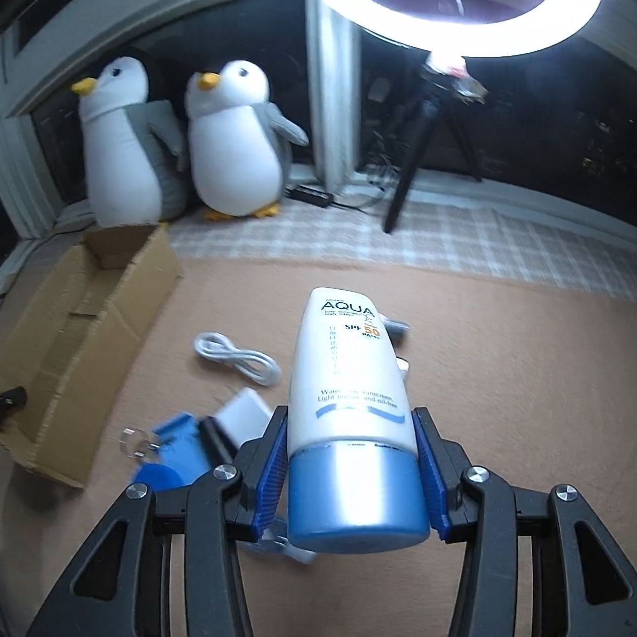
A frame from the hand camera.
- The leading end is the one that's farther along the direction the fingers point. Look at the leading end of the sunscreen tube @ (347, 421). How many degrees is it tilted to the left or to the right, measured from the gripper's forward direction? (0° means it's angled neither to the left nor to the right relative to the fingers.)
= Left by 5°.
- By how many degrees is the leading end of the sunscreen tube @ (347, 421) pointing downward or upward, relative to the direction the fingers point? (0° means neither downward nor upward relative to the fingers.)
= Up by 32°.
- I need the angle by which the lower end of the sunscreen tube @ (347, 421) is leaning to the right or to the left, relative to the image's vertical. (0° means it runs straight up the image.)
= Right by 4°.
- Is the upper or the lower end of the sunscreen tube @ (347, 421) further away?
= Upper.
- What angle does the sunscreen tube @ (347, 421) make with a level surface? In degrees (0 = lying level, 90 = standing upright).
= 7°.
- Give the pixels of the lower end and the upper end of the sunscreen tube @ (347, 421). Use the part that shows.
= (357, 554) and (338, 286)
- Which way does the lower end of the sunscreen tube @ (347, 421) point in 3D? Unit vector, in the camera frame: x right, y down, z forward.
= (0.00, 0.69, -0.73)
